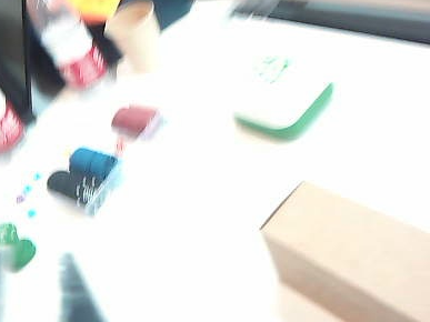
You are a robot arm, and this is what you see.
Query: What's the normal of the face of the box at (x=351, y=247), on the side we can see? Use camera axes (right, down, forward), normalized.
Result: (-0.28, -0.67, -0.69)
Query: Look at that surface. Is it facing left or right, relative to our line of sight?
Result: left
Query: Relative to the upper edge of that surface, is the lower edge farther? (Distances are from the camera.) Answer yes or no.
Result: no
